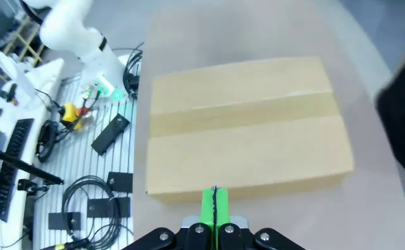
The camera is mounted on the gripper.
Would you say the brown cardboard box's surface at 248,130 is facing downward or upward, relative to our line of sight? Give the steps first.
Normal (right, down, forward): x=-0.20, y=-0.48, z=-0.86
Result: up

